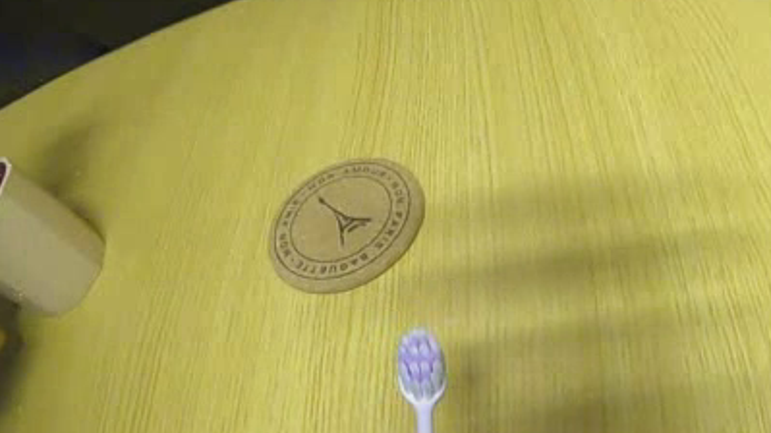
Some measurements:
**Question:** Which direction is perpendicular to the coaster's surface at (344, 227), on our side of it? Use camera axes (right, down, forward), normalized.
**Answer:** [-0.34, -0.59, -0.73]

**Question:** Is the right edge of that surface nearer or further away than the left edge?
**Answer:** Nearer

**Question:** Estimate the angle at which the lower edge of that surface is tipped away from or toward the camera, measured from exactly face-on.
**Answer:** 38 deg toward

